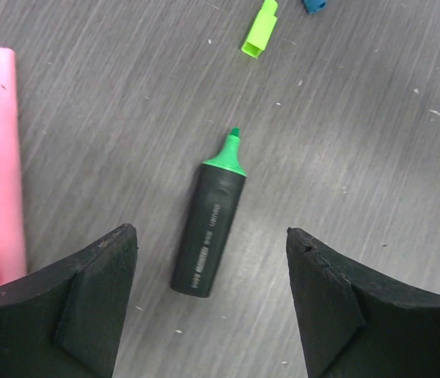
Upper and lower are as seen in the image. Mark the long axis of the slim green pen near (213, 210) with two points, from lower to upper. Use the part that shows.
(190, 295) and (236, 128)
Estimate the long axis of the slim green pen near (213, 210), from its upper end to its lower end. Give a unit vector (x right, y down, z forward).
(-0.26, 0.96, -0.07)
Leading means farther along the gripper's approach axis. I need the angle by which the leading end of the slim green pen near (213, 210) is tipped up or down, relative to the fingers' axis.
36° up
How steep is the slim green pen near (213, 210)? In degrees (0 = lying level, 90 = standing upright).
2°
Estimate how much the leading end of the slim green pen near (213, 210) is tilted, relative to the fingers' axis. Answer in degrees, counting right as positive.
19
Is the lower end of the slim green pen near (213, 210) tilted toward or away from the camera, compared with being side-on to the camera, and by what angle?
0°
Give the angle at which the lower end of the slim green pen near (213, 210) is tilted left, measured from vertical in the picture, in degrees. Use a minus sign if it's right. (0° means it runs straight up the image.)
15
